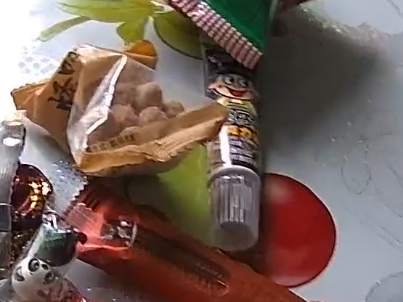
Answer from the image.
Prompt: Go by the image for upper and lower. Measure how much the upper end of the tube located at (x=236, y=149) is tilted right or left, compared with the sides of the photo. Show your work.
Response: Ends: upper (x=233, y=46); lower (x=235, y=253)
Result: left by 1°

